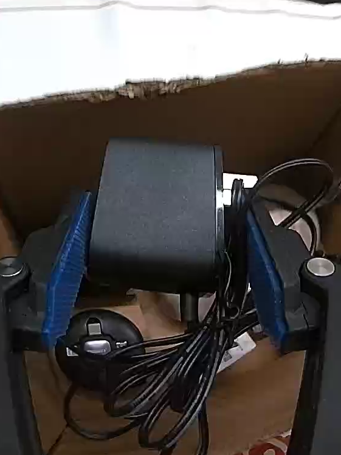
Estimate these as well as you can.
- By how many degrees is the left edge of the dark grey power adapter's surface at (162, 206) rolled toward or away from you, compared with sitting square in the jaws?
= Away by 1 degree.
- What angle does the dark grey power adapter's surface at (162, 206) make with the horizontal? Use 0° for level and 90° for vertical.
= 8 degrees.
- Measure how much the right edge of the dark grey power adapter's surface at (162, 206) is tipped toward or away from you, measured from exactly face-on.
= Toward by 1 degree.
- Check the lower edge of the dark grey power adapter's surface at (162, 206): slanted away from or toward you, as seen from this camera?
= Toward.
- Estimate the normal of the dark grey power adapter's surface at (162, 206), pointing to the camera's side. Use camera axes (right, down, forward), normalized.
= (0.00, -0.39, -0.92)
